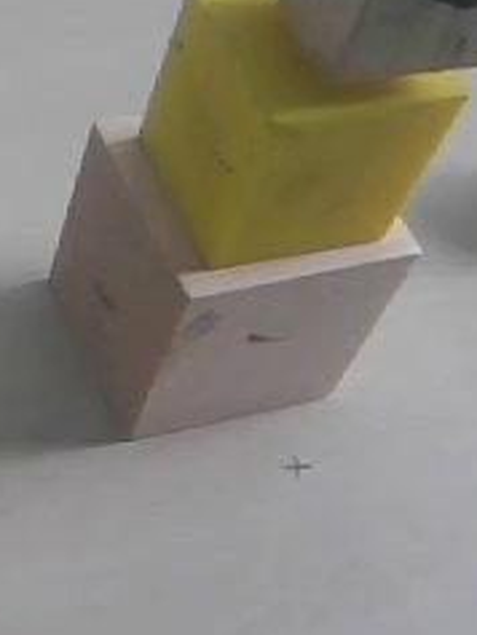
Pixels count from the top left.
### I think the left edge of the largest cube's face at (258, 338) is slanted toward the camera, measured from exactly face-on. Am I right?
yes

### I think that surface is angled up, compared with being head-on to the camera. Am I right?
no

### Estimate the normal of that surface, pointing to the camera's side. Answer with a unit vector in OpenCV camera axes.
[0.42, 0.76, -0.50]

